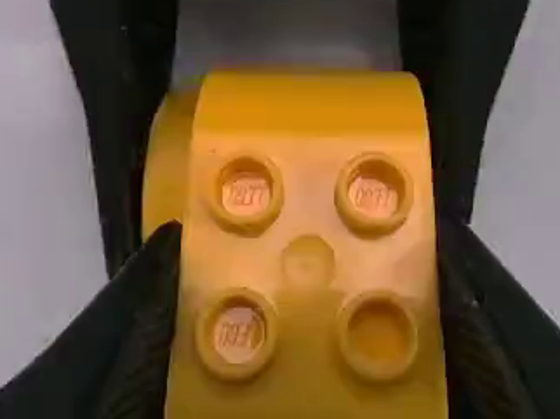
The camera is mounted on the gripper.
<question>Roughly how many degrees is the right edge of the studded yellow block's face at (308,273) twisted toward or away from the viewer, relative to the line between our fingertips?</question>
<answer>1 deg toward the viewer</answer>
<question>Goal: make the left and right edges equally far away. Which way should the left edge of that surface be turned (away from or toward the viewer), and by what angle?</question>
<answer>turn it 1 deg toward the viewer</answer>
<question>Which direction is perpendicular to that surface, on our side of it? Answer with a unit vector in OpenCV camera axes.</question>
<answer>x=-0.06, y=-0.13, z=-0.99</answer>
